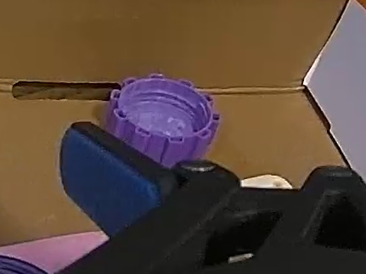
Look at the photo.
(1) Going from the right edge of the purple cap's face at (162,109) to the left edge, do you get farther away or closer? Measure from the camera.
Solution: Closer.
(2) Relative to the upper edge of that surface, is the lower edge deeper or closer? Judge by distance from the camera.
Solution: Closer.
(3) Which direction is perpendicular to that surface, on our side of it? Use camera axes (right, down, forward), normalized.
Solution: (0.27, -0.73, -0.63)
